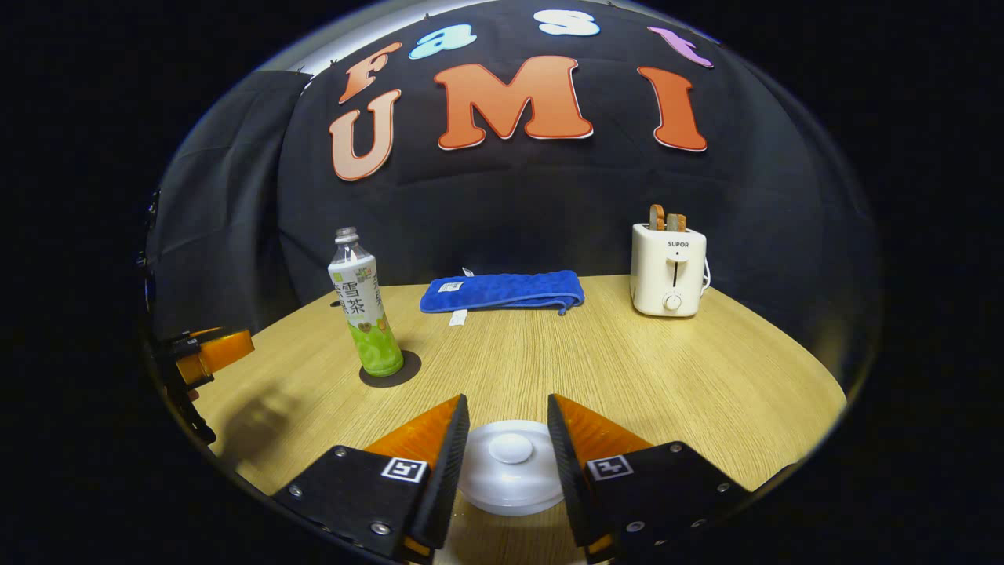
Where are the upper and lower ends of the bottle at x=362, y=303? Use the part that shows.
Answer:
x=346, y=227 and x=388, y=376
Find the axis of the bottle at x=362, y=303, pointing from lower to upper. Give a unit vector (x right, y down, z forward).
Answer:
(-0.06, -0.95, -0.31)
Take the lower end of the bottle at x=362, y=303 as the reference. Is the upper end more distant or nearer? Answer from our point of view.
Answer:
nearer
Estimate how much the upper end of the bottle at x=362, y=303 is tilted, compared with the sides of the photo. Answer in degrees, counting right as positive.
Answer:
-16
